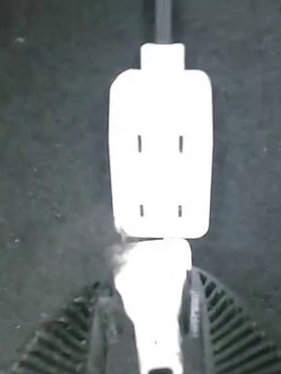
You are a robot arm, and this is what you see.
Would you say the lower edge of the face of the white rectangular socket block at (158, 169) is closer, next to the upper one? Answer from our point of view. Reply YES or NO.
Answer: NO
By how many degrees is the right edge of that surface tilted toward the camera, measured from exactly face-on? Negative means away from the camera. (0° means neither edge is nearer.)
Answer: 0
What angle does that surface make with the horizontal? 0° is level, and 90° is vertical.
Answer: 9°
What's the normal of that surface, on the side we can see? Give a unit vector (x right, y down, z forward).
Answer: (-0.03, 0.26, -0.97)
